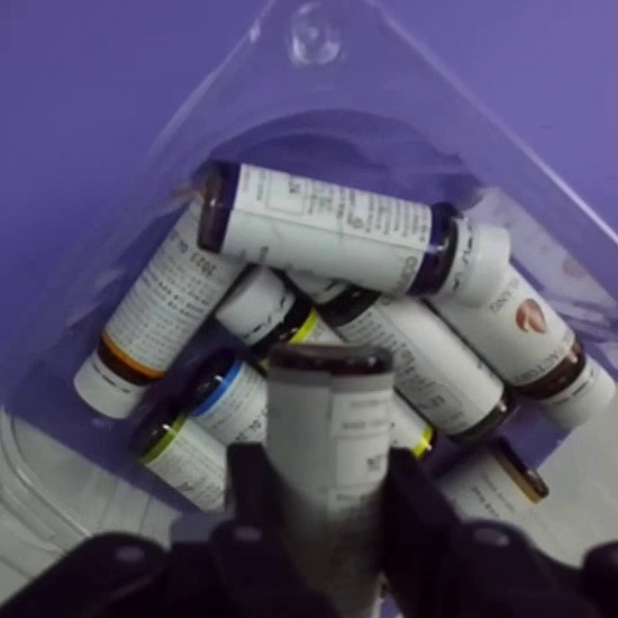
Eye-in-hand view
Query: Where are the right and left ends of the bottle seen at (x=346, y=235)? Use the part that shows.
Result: (x=504, y=273) and (x=195, y=198)
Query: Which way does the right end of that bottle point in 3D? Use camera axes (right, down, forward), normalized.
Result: x=0.95, y=0.24, z=0.19
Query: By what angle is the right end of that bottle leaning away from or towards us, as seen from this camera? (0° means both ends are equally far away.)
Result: 12 degrees away from us
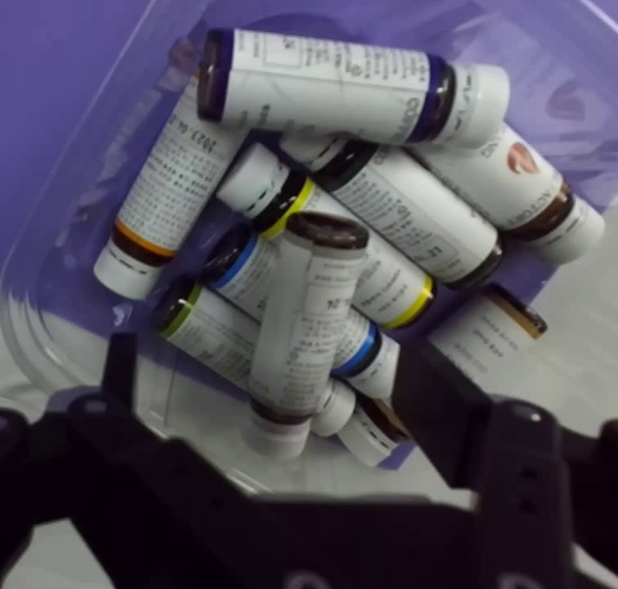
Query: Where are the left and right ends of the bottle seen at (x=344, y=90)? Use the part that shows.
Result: (x=199, y=75) and (x=506, y=108)
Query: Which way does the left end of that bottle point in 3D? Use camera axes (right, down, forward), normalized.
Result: x=-0.96, y=-0.10, z=-0.27
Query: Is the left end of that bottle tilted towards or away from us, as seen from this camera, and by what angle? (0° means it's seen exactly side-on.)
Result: 17 degrees towards us
